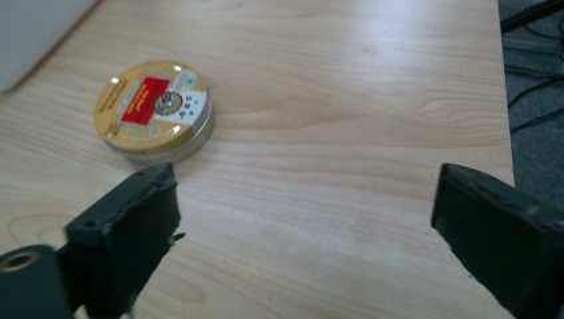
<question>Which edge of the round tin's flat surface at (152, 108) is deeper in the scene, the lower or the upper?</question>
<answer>The upper edge</answer>
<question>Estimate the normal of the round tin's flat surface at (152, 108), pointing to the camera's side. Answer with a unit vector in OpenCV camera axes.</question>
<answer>x=-0.04, y=-0.46, z=-0.89</answer>
